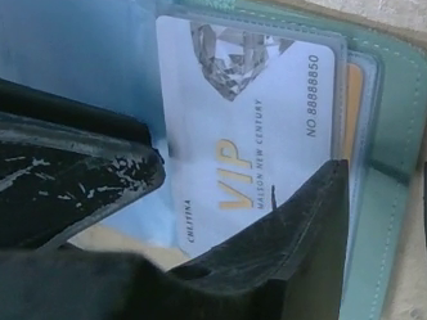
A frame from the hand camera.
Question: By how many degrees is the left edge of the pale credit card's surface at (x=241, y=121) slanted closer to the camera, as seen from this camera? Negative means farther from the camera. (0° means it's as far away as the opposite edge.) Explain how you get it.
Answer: Normal (right, down, forward): (-0.49, 0.51, -0.70)
Result: -31

